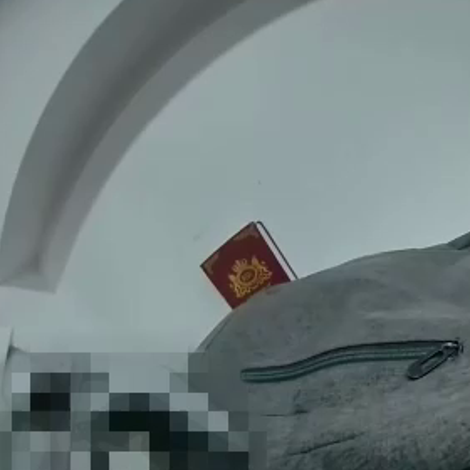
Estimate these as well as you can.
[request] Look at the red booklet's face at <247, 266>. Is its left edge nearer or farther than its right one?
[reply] Farther
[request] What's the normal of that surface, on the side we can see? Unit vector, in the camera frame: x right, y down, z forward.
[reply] x=-0.44, y=0.12, z=-0.89
